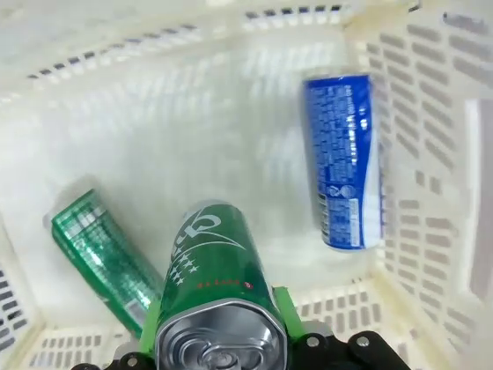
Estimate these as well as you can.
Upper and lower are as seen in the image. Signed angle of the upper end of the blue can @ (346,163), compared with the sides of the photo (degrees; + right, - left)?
-5

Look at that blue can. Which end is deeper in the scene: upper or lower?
the lower end

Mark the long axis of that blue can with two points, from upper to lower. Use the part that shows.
(335,76) and (351,250)

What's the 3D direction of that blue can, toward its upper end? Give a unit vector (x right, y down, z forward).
(-0.16, -0.96, -0.22)

